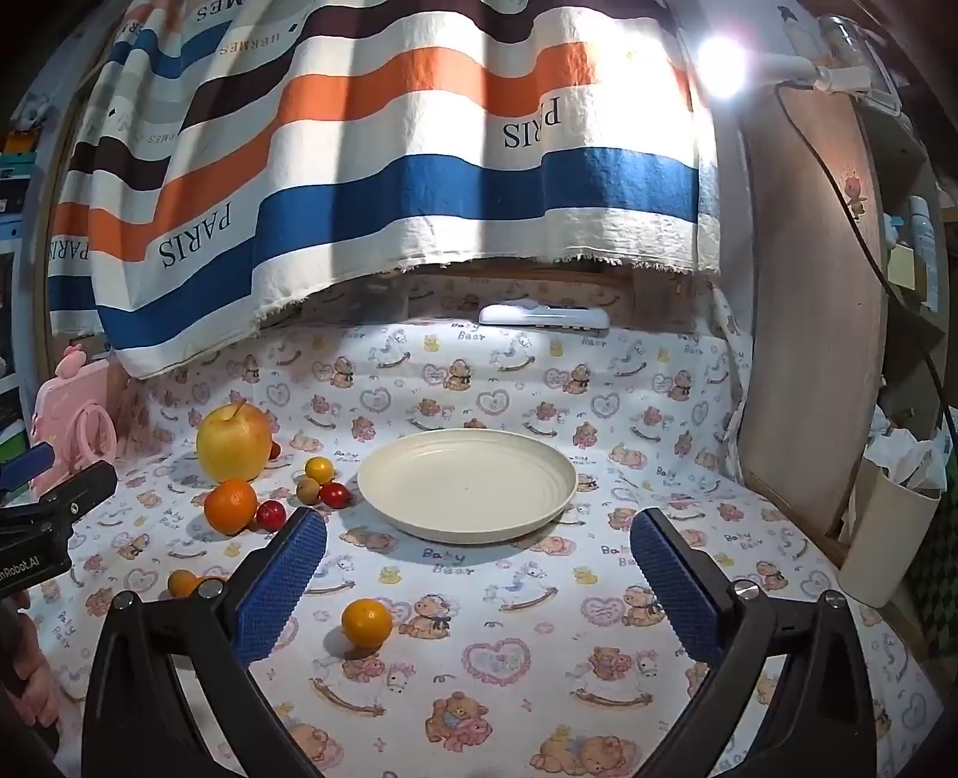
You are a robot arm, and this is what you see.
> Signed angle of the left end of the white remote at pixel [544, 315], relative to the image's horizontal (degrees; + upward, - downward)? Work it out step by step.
Ends: left [479, 313]; right [609, 320]
Result: 3
